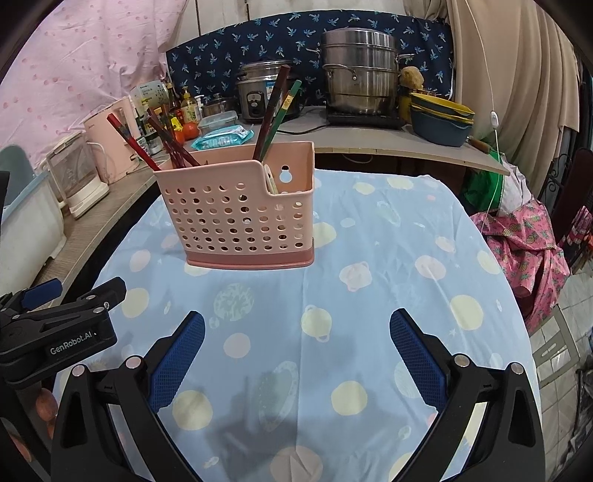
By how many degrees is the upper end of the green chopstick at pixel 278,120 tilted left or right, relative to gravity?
right by 31 degrees

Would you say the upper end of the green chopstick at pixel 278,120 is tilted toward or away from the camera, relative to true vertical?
away from the camera

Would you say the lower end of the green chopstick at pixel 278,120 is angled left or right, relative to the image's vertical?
left

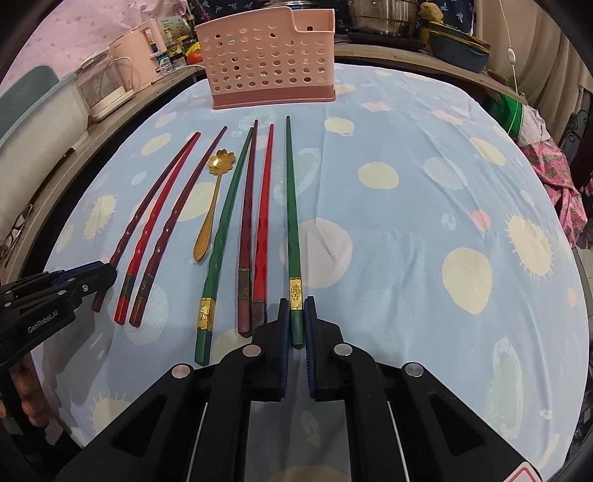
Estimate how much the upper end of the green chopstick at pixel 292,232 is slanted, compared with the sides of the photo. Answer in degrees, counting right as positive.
-3

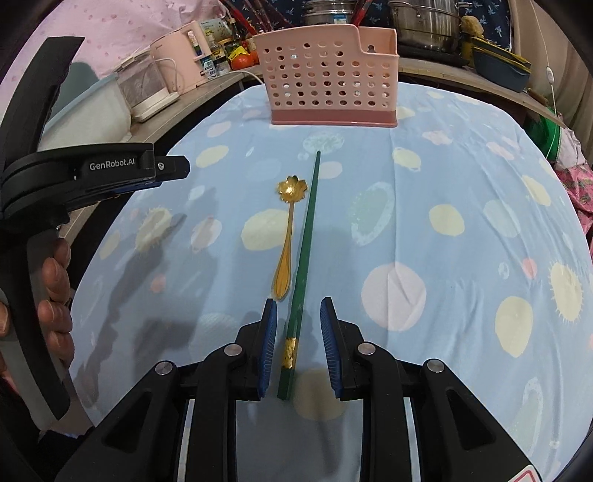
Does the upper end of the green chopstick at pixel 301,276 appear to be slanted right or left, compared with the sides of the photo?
right

